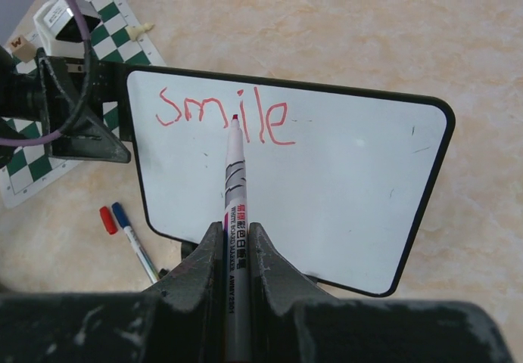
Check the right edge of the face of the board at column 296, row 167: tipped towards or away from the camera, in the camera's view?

Towards.

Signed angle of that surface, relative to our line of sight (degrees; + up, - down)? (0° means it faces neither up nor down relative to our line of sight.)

-26

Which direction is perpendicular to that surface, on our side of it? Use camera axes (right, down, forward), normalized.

x=-0.32, y=0.47, z=-0.83

